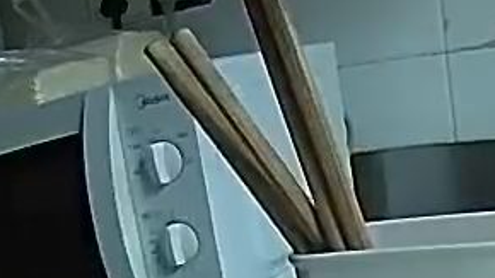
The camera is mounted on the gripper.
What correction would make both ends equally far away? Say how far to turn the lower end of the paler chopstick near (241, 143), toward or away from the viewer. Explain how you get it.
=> Ends: lower (321, 251); upper (161, 38)
Axis, upper to lower (right, down, forward): x=0.58, y=0.80, z=-0.17
Result: turn it away from the viewer by 10 degrees
